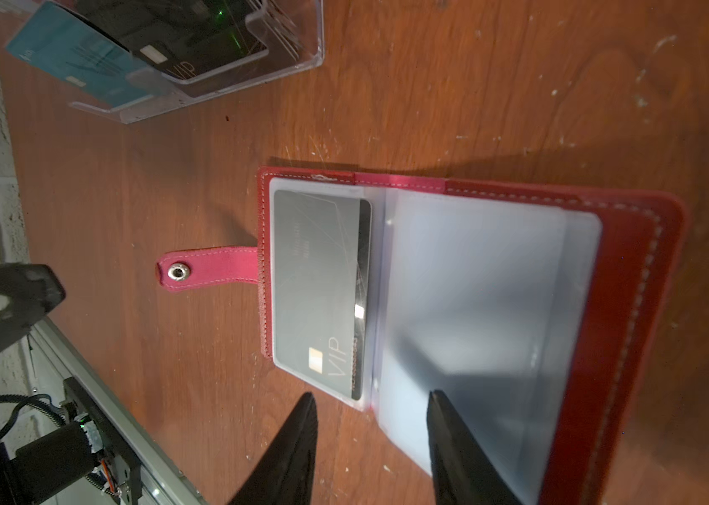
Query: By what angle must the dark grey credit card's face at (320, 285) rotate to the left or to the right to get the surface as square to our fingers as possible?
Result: Turn it 32° right
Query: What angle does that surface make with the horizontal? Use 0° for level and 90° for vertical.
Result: 0°
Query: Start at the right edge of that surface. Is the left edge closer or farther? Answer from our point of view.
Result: Farther
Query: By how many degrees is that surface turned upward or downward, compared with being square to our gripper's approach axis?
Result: 16° up
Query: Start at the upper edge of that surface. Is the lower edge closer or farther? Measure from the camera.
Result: Farther
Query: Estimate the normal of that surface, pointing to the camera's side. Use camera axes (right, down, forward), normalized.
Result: [-0.55, 0.18, -0.81]
